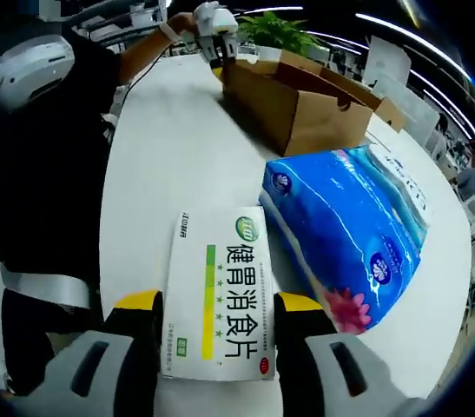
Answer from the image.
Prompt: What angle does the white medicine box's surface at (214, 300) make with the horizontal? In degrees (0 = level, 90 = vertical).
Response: 4 deg

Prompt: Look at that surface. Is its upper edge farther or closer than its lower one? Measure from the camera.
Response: farther

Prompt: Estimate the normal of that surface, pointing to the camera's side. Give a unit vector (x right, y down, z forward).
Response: [0.02, -0.65, -0.76]

